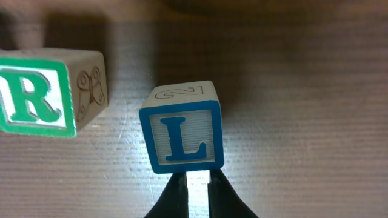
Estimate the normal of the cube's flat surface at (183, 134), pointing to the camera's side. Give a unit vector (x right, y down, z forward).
x=-0.01, y=0.35, z=-0.94
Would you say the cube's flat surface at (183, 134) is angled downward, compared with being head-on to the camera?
yep
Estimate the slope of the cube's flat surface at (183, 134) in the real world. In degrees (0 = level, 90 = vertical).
1 degree
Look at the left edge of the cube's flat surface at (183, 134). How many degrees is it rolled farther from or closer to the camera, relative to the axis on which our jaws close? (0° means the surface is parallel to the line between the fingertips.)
1 degree farther from the camera
